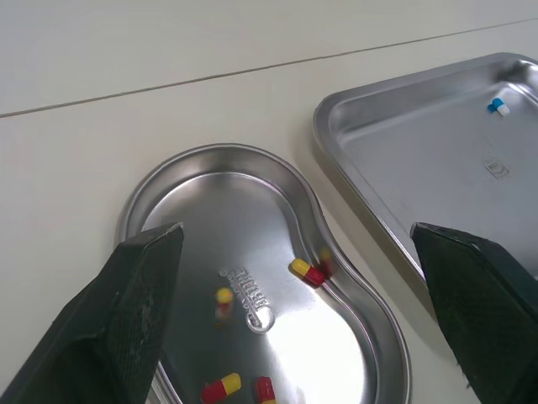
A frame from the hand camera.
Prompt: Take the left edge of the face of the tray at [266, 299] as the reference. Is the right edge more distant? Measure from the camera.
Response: Yes.

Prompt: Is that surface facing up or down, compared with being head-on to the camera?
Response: Up.

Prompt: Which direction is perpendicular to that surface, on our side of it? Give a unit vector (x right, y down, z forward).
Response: x=0.15, y=-0.51, z=-0.85

